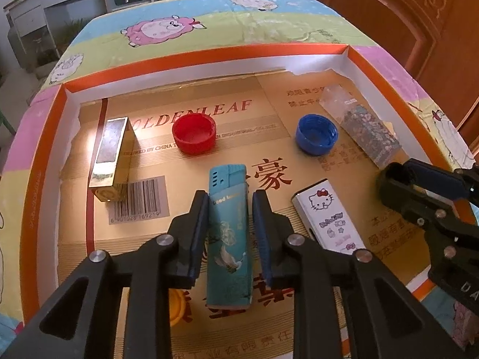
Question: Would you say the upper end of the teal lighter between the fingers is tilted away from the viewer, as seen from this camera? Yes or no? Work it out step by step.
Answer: Ends: upper (x=226, y=164); lower (x=230, y=311)
Axis, lower to upper (right, down, forward): (-0.04, -0.91, 0.41)
Result: yes

